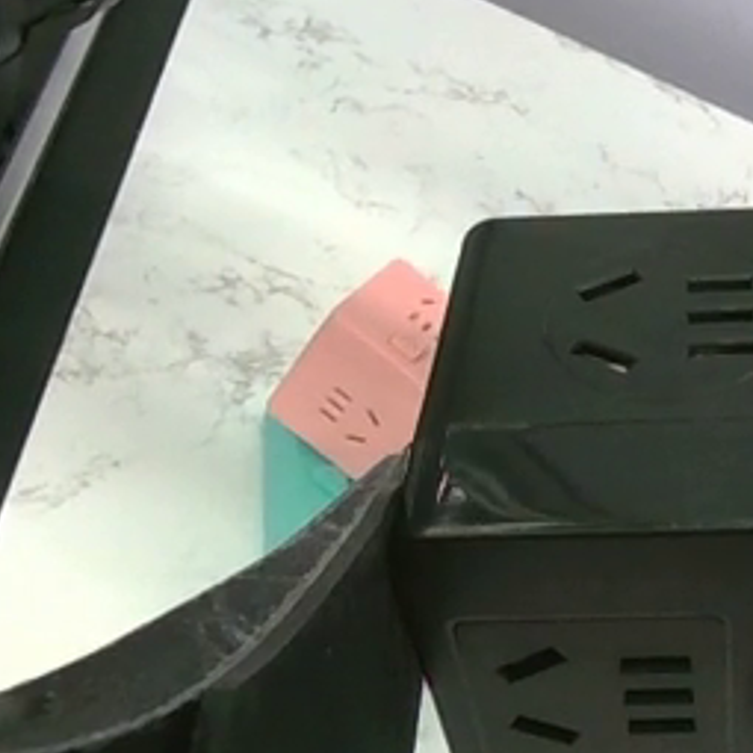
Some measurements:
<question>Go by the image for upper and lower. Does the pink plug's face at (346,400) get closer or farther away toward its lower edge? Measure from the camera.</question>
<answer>farther away</answer>
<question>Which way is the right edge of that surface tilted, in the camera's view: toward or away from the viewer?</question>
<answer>toward</answer>
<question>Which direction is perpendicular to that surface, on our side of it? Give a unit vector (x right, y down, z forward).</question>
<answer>[-0.46, 0.40, -0.79]</answer>
